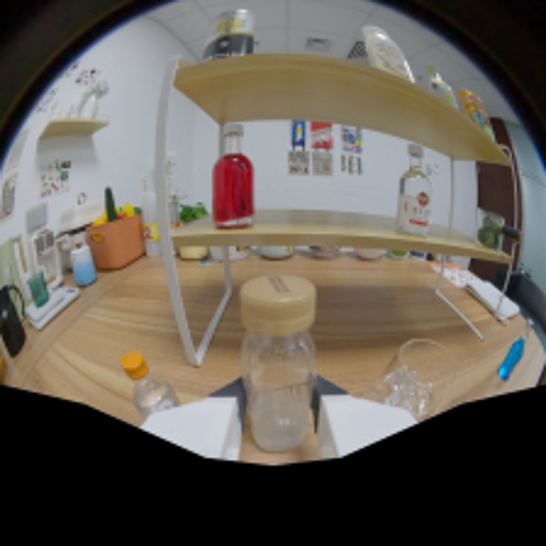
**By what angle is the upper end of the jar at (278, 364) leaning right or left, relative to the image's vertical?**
0°

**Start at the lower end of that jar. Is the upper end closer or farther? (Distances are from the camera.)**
Closer

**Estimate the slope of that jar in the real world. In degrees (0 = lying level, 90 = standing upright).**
79°

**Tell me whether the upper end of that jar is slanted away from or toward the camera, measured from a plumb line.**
Away

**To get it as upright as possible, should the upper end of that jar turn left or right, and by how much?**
Turn it right by 1°

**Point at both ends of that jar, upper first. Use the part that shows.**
(278, 276) and (278, 450)

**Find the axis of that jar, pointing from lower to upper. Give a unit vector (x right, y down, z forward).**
(-0.01, -0.98, -0.20)

